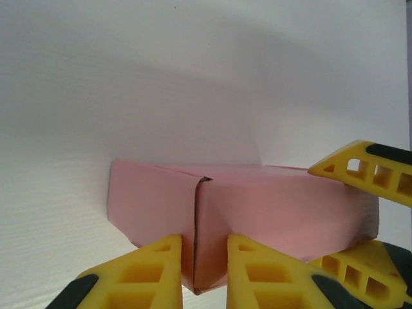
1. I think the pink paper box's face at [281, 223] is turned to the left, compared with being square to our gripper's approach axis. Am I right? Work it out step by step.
Normal (right, down, forward): (0.61, 0.06, -0.79)
Fingers: (0.01, -0.44, 0.90)
Result: no
